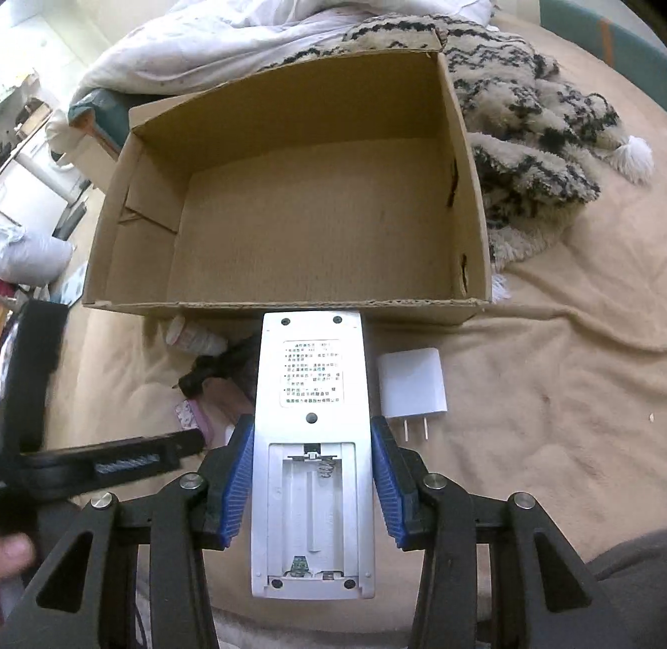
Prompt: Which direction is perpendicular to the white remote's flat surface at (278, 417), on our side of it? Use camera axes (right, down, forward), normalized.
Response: [-0.02, -0.55, -0.84]

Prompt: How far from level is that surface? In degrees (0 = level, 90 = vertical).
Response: 15°

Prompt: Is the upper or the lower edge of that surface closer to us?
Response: The lower edge

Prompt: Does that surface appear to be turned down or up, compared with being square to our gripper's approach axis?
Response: Up

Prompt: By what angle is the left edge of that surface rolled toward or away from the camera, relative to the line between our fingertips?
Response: Away from the camera by 4°

